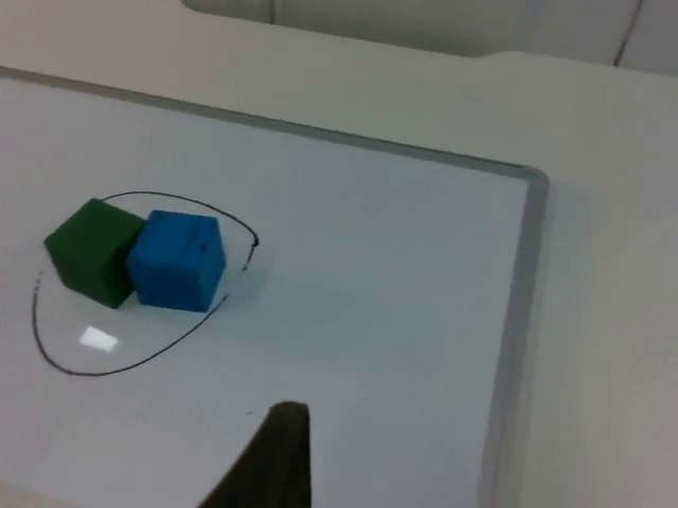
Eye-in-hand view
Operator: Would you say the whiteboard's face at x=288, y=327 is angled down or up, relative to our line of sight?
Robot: Up.
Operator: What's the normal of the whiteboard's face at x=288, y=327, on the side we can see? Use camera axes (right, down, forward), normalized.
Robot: (0.00, -0.67, -0.74)
